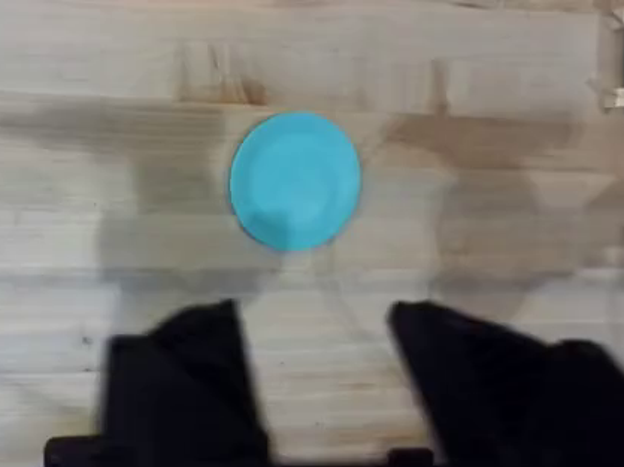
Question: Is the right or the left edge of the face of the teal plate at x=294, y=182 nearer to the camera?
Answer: The left edge

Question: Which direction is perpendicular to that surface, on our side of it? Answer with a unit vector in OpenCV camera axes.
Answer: x=0.34, y=0.12, z=-0.93

